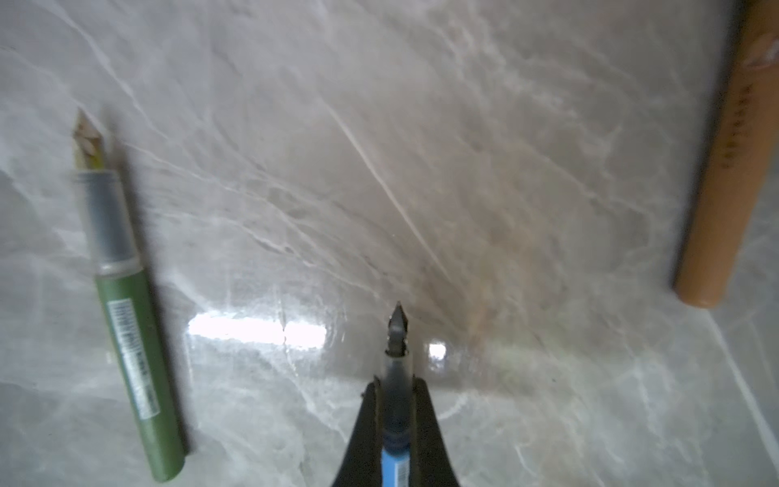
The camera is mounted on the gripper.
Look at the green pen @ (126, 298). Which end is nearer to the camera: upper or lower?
Upper.
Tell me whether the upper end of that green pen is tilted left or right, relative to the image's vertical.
Left.
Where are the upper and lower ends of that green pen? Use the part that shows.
(77, 110) and (172, 478)
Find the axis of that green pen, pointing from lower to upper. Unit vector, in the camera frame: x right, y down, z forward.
(-0.02, -0.97, -0.24)
